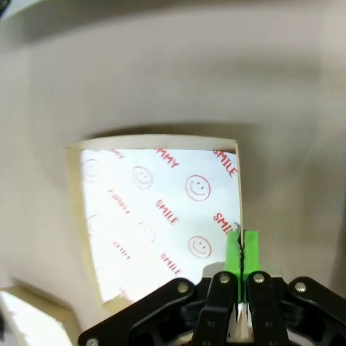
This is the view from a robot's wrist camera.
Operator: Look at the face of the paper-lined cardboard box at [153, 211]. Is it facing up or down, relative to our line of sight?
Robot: down
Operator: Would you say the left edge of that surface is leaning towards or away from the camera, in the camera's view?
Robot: away from the camera
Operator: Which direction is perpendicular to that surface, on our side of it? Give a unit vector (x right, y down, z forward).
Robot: x=-0.41, y=0.18, z=-0.89
